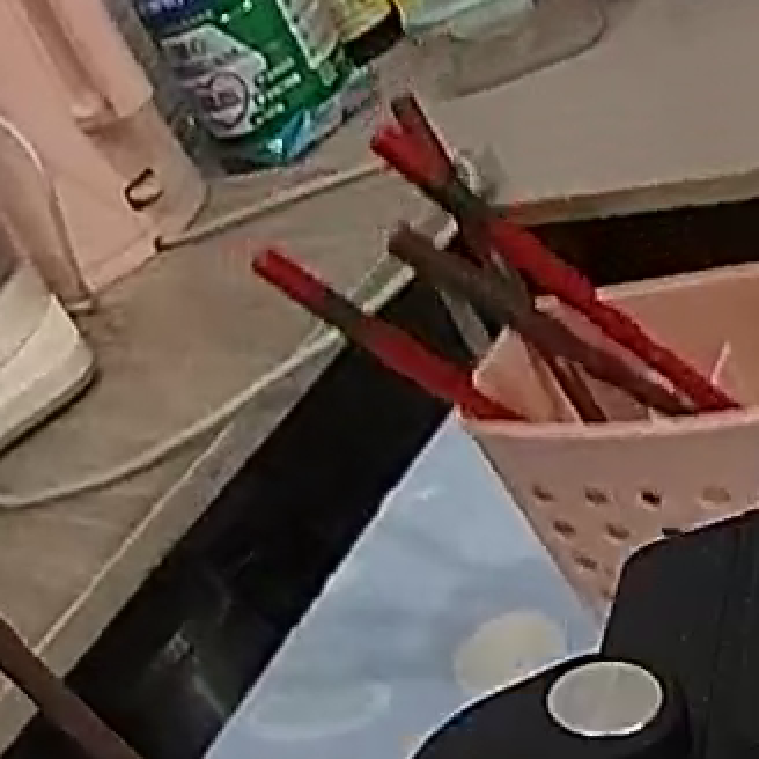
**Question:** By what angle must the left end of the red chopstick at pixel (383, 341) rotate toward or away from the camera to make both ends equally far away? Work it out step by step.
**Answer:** Ends: left (256, 255); right (513, 425)
Axis, right to left (right, down, forward): x=-0.76, y=-0.47, z=-0.45
Result: turn it away from the camera by 26°

